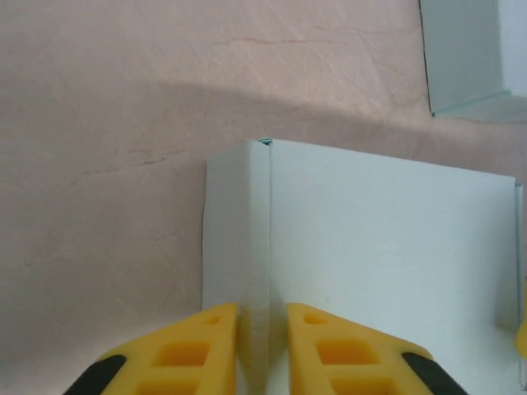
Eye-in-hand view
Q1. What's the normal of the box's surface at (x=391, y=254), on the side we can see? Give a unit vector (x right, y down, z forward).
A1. [0.48, -0.04, -0.88]

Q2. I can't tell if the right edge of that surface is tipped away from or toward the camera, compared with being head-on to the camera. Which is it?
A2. Away from the camera

